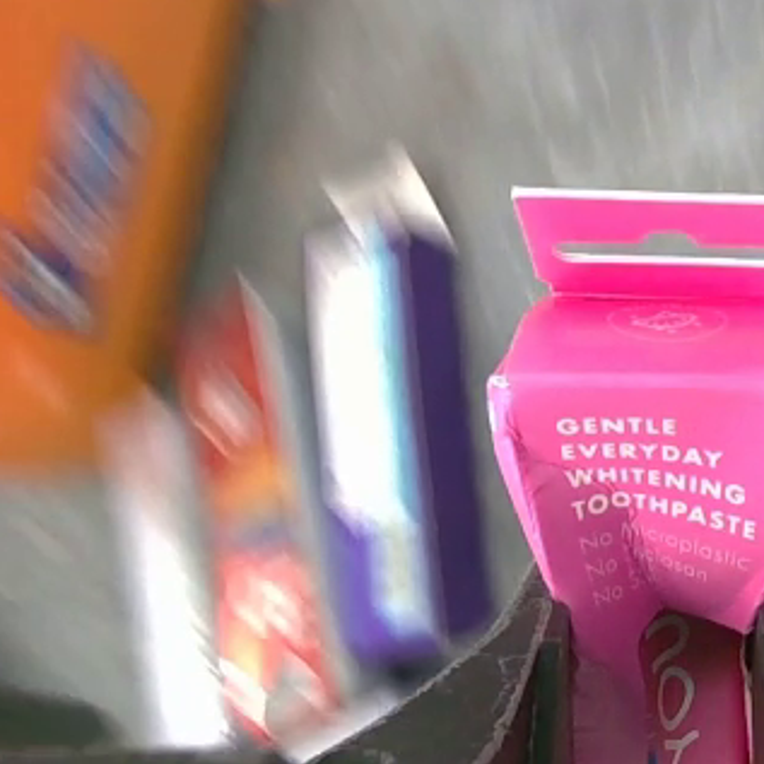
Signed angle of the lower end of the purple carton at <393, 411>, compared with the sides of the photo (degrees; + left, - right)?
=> -5
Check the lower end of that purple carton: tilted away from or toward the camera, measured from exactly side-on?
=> Toward
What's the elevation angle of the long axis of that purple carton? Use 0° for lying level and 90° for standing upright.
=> 1 degree
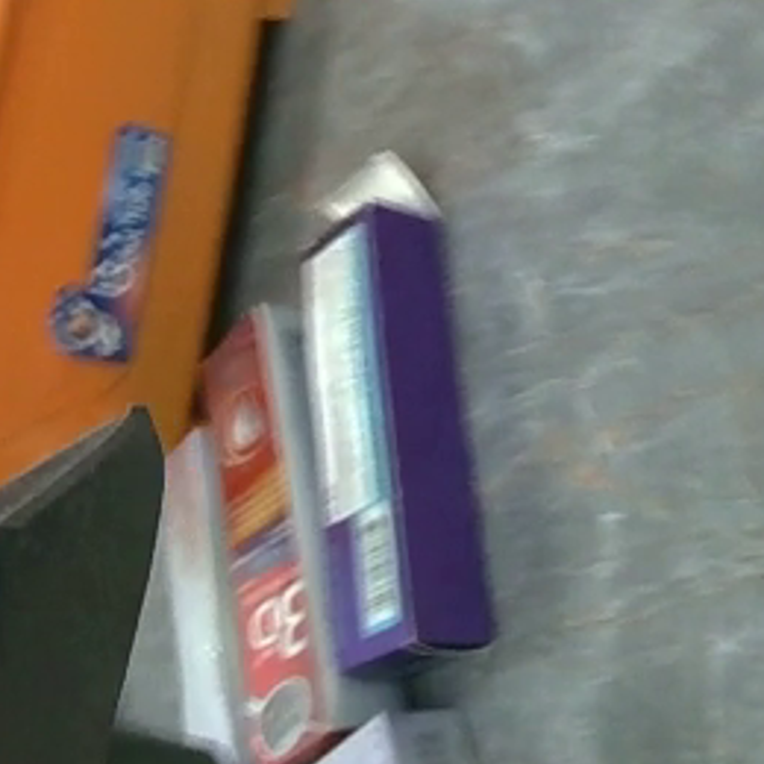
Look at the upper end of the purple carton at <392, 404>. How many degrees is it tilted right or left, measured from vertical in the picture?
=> 6 degrees left
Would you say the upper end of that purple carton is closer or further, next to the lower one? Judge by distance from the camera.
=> Further
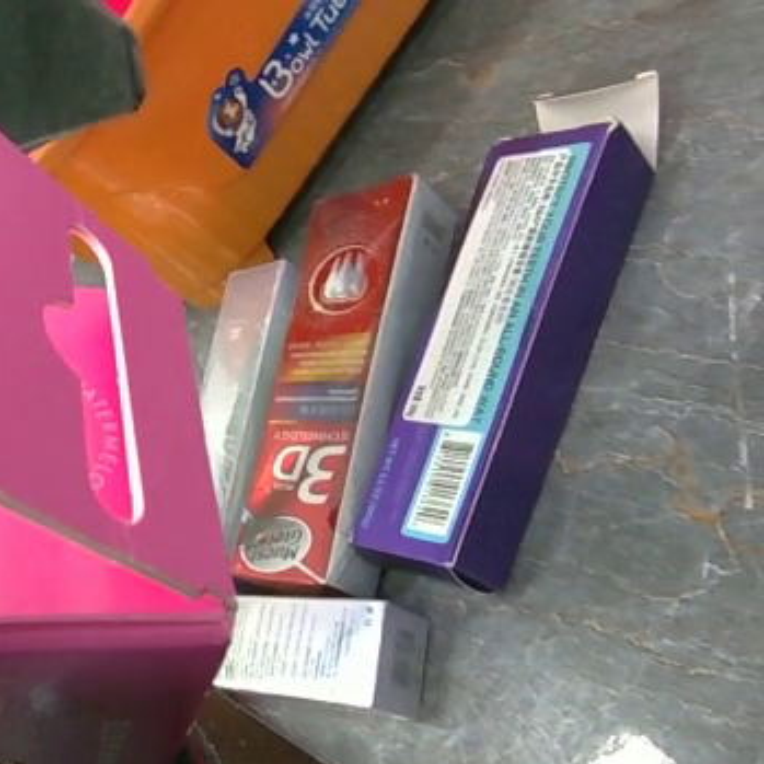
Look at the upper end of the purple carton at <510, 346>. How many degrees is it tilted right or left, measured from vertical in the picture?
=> 20 degrees right
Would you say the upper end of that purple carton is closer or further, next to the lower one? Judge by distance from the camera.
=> Further
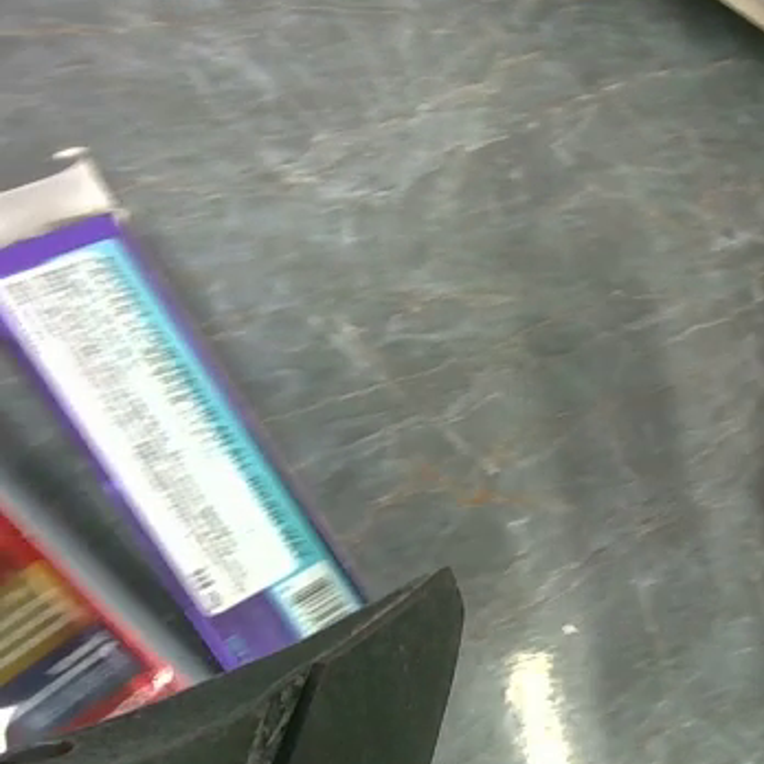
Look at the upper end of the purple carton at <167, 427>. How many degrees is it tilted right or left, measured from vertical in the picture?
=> 32 degrees left
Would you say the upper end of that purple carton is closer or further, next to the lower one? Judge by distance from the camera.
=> Further
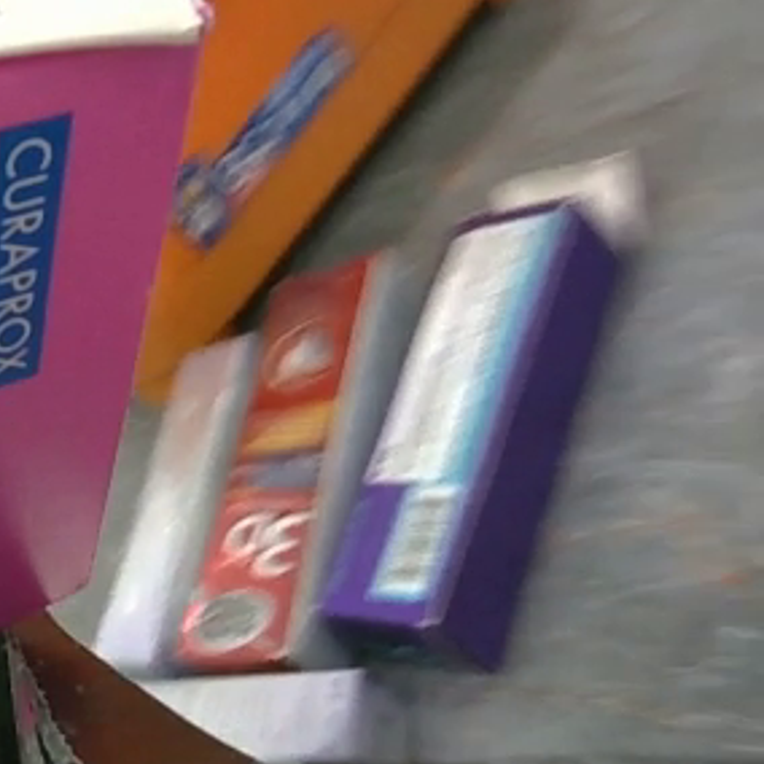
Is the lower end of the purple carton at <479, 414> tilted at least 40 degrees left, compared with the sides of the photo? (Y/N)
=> N
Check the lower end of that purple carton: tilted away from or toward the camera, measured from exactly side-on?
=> Toward
